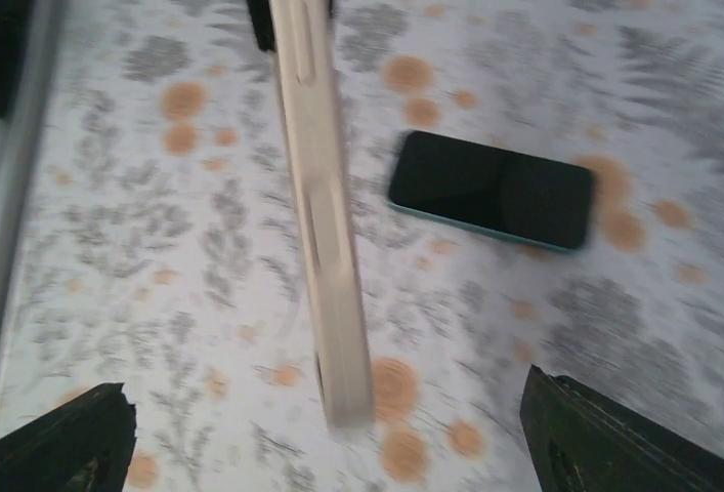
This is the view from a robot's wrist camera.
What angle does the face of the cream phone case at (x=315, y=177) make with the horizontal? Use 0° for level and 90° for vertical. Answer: 28°
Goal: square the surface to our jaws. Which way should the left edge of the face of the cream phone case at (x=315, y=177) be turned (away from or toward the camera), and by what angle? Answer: turn it 5° away from the camera
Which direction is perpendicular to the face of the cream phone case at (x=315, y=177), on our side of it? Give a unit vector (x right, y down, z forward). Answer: (0.12, 0.09, -0.99)
